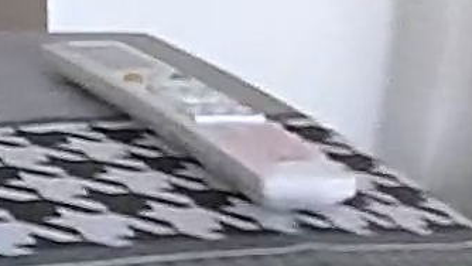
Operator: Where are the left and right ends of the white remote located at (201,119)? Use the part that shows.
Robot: (50,38) and (345,213)
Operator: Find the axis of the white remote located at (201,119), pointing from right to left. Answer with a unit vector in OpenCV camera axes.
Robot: x=-0.60, y=-0.34, z=0.72
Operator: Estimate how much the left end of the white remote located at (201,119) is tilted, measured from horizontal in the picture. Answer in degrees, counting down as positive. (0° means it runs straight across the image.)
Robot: -31
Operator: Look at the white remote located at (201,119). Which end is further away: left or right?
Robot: Left
